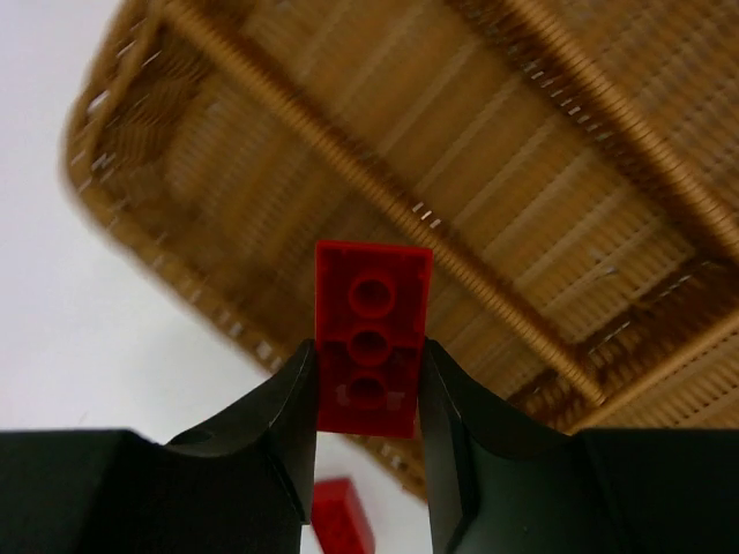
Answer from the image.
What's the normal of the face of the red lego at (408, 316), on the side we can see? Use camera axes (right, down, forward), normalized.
[-0.08, 0.32, -0.95]
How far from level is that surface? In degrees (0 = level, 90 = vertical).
6°
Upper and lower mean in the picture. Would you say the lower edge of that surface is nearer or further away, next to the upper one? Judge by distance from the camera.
further away
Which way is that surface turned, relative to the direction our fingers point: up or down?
up
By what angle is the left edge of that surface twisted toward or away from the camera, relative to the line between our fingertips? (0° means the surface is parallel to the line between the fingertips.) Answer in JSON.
{"direction": "away", "degrees": 4}
